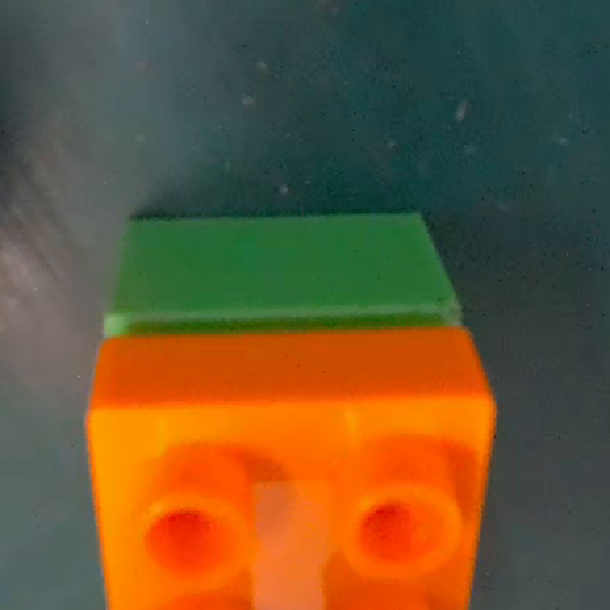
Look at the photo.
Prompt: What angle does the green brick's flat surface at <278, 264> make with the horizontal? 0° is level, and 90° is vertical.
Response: 84 degrees.

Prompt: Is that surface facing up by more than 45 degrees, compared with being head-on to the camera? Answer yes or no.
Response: Yes.

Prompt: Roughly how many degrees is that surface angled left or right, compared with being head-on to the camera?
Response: Right by 4 degrees.

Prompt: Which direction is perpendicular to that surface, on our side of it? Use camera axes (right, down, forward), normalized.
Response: (0.05, -0.82, -0.57)

